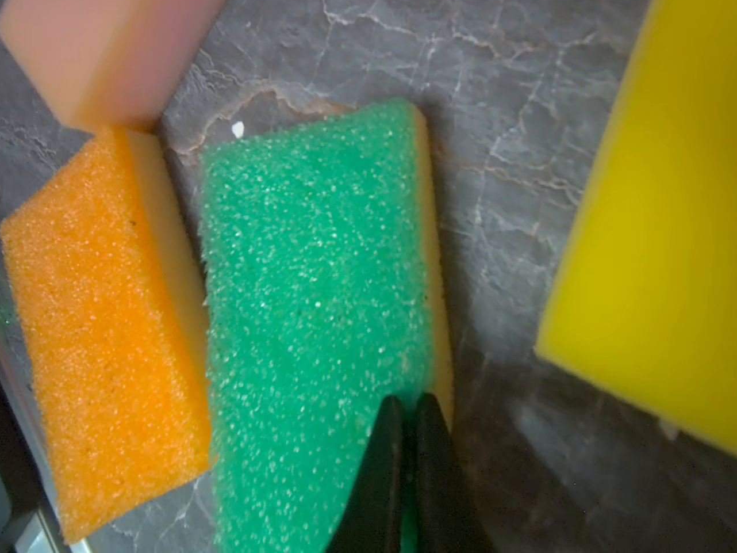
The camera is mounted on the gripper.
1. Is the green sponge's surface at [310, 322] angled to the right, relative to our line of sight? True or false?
False.
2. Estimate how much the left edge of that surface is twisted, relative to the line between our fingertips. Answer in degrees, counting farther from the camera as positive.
18
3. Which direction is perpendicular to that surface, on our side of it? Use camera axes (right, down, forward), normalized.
(-0.38, 0.02, -0.92)
